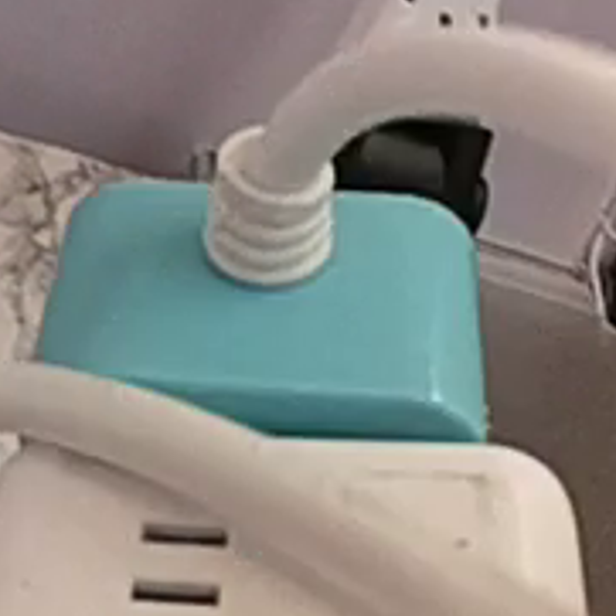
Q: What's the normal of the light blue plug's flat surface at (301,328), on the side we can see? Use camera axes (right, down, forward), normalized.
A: [0.03, -0.69, -0.72]
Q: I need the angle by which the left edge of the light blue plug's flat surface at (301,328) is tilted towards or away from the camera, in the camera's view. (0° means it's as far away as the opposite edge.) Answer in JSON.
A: {"direction": "towards", "degrees": 2}
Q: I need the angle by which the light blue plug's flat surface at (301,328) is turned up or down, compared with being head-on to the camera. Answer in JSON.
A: {"direction": "up", "degrees": 43}
